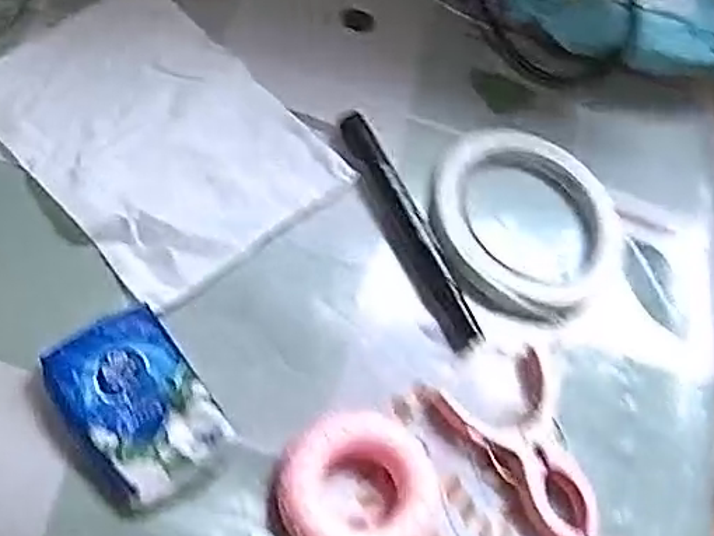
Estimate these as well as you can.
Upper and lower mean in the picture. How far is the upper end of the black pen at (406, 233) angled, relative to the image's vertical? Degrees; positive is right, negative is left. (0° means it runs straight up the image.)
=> -28
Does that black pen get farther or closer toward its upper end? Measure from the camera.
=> Farther.
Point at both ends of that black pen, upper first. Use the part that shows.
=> (342, 117) and (468, 351)
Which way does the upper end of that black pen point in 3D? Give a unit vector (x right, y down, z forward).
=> (-0.43, -0.85, 0.29)
